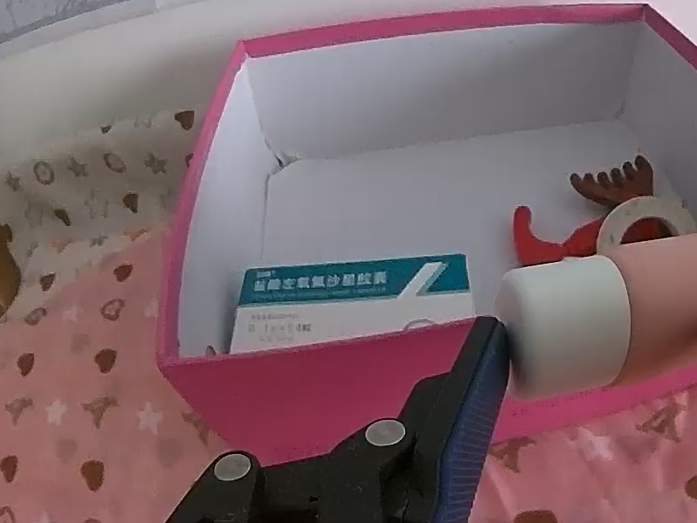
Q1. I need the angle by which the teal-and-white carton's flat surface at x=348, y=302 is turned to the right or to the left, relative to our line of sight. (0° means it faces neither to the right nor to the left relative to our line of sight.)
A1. Left by 14°

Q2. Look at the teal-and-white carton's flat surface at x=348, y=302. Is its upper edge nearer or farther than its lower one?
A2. Farther

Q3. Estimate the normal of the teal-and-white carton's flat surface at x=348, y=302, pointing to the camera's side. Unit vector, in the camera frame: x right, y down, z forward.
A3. [-0.18, -0.68, -0.71]

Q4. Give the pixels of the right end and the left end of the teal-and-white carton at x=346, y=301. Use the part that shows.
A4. x=470, y=285 and x=223, y=315

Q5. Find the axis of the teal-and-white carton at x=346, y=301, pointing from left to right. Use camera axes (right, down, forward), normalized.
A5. [0.98, -0.13, -0.13]

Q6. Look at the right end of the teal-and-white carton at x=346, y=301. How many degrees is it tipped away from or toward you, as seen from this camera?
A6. Toward by 9°

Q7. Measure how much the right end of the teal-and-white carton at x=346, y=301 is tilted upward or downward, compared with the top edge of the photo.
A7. Up by 7°

